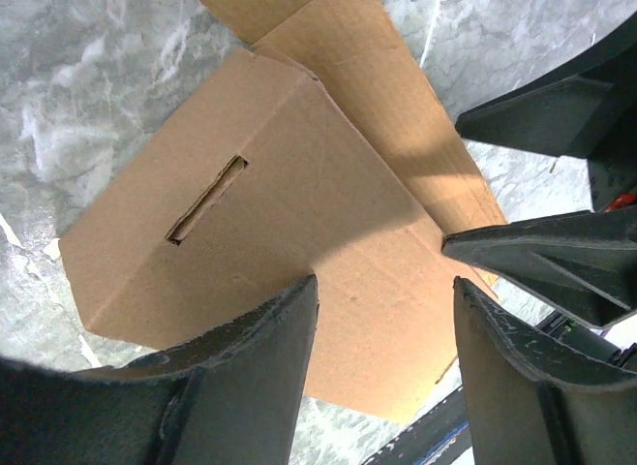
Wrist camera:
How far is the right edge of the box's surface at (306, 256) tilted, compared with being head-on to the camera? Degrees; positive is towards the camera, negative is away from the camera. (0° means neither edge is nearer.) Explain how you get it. Normal (right, down, forward): x=0.47, y=0.42, z=-0.78
Result: -31
